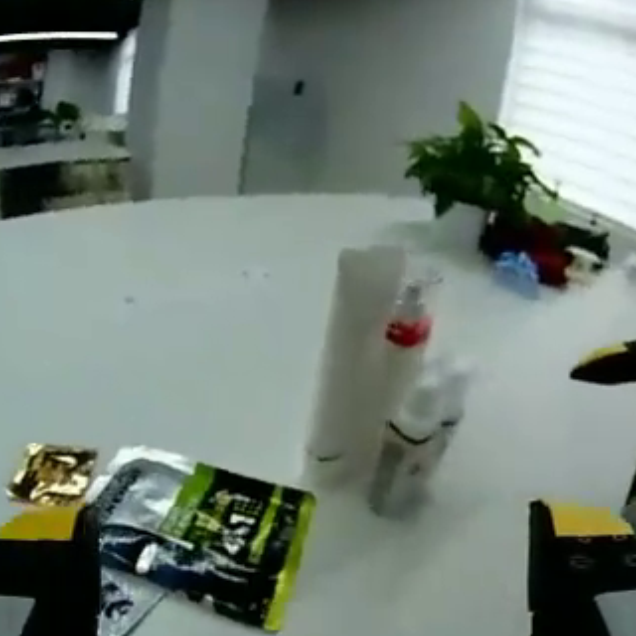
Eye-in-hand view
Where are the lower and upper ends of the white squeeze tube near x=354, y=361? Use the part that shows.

x=335, y=479 and x=369, y=243

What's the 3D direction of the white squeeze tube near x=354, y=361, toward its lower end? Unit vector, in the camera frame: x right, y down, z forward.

x=-0.07, y=0.89, z=0.45

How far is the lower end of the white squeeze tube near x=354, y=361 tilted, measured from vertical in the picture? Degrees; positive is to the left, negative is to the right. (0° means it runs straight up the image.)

8

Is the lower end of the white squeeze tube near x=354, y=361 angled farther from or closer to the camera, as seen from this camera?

farther

